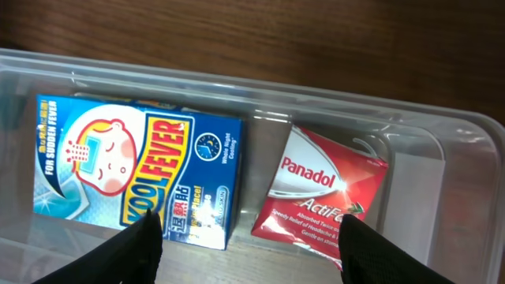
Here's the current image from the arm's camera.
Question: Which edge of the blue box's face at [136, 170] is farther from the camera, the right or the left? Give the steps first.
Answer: Normal (right, down, forward): (-0.13, 0.04, -0.99)
Result: The left edge.

